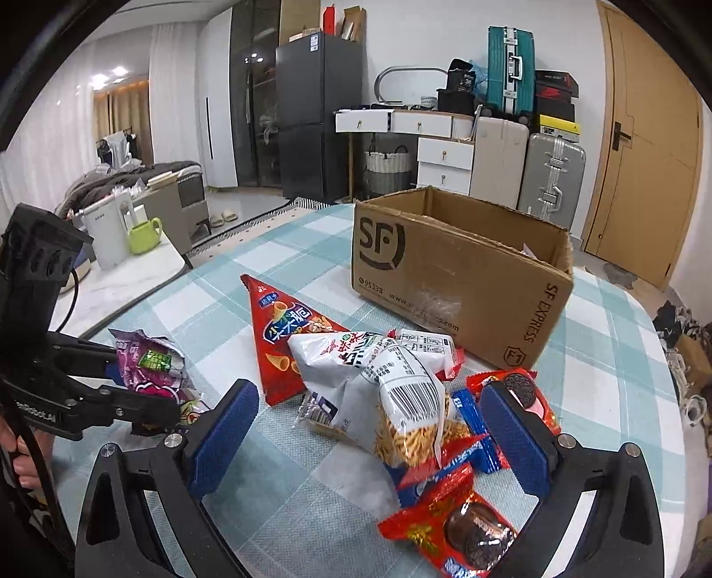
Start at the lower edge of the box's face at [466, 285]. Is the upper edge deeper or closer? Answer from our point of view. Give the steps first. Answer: Normal (right, down, forward): [-0.68, 0.37, -0.64]
Result: Closer
